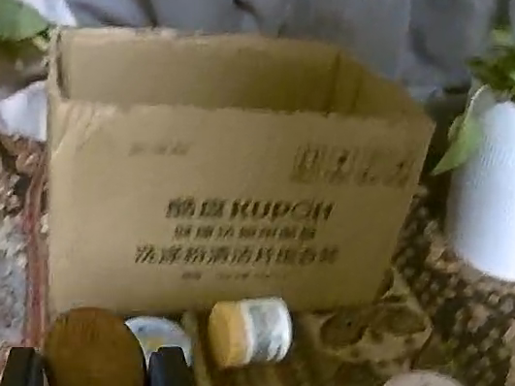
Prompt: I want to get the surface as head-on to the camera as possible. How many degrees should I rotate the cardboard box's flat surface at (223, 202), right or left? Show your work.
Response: Normal (right, down, forward): (0.26, 0.53, -0.80)
Result: turn it 15° left

